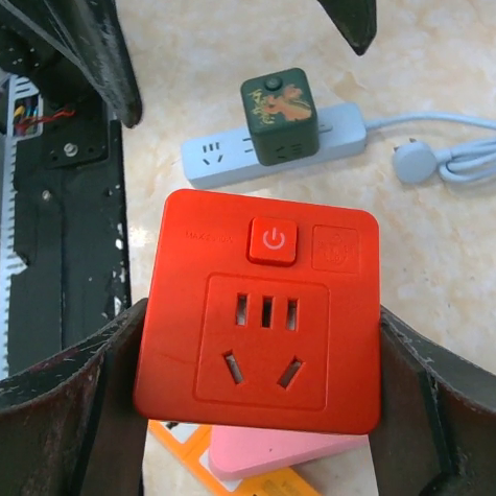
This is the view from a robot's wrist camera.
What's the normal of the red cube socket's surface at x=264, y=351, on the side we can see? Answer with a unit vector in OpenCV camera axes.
x=0.05, y=-0.35, z=-0.93
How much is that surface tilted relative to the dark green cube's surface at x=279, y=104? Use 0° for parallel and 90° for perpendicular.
14°
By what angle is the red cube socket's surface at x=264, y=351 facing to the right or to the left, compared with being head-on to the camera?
5° right
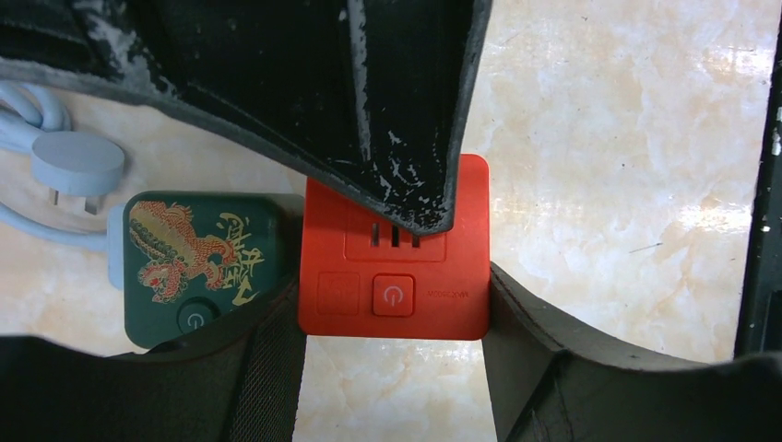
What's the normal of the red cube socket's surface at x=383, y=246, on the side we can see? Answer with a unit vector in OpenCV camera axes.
x=-0.03, y=-0.17, z=-0.99
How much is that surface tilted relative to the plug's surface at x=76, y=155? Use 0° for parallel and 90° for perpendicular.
47°
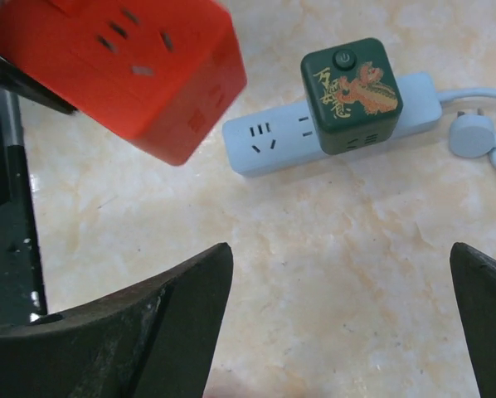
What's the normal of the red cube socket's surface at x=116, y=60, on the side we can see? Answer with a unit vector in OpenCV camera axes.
x=-0.07, y=-0.06, z=-1.00
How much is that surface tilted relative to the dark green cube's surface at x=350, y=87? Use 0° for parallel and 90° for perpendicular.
11°
